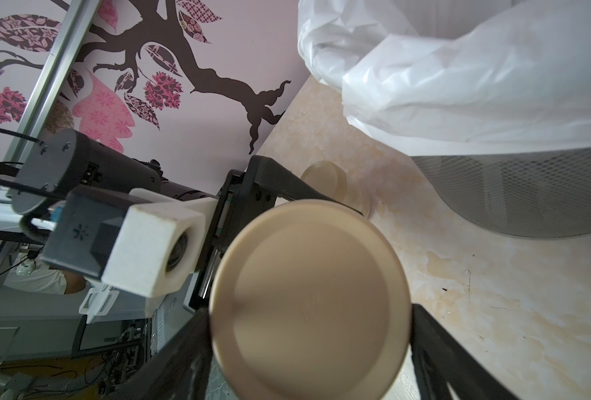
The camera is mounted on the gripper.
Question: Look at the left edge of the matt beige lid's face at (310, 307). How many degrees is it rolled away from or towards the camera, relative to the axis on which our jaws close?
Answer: 0 degrees

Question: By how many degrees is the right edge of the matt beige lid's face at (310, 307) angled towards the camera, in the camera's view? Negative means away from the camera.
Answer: 0

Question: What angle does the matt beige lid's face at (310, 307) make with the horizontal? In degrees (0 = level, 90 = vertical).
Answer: 41 degrees

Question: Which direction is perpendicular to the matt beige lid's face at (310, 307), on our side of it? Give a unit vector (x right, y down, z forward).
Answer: x=-0.07, y=-0.13, z=-0.99

